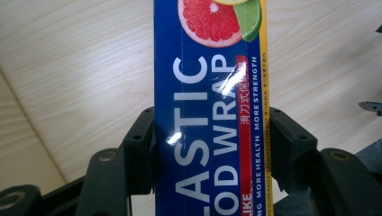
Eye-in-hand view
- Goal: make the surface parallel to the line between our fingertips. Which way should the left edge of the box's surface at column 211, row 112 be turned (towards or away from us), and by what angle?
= Turn it 3° away from us
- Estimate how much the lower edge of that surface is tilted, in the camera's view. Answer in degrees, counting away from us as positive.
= -2
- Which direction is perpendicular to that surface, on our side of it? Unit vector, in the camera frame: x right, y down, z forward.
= (0.05, -0.07, -1.00)
